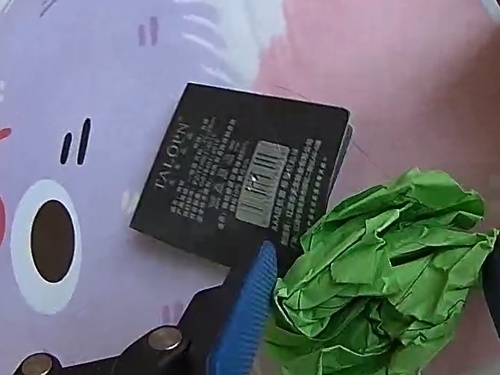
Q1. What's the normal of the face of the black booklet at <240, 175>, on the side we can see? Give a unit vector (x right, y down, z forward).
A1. (-0.47, -0.16, -0.87)

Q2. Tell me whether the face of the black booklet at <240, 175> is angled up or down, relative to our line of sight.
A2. up

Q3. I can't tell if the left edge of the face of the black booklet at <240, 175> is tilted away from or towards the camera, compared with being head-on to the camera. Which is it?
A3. away from the camera

